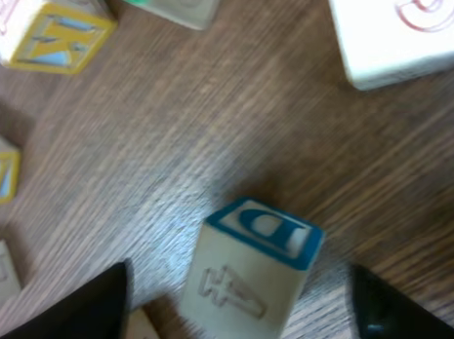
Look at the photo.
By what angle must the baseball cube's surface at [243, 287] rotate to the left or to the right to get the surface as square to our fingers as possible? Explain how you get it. Normal (right, down, forward): (-0.42, 0.12, -0.90)
Fingers: (0.04, -0.43, 0.90)
Result: Turn it 23° to the right
